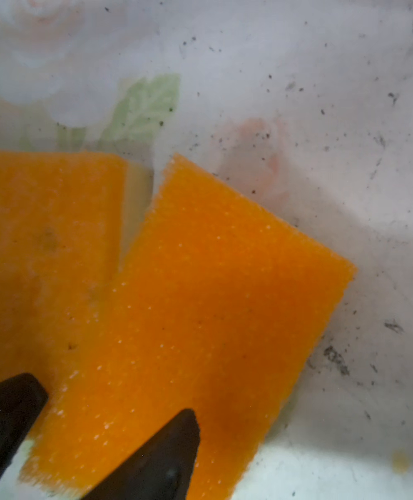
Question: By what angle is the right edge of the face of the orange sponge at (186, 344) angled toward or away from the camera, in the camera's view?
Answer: toward by 30 degrees

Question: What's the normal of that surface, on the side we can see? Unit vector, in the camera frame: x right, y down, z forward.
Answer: x=-0.46, y=-0.07, z=-0.89

